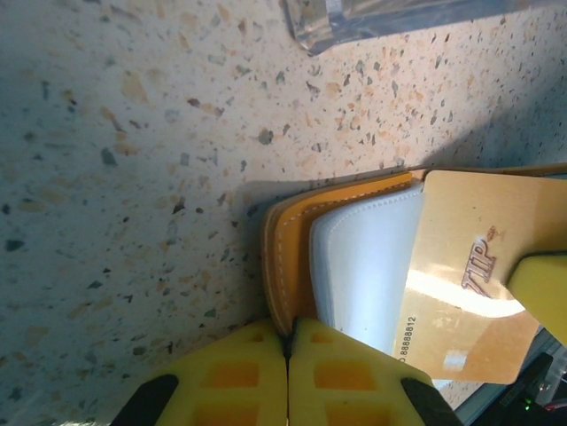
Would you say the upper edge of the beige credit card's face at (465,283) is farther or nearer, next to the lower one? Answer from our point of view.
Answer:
Nearer.
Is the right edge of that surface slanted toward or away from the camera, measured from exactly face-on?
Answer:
Away from the camera.
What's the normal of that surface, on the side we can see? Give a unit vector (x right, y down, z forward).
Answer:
(0.11, 0.31, -0.95)
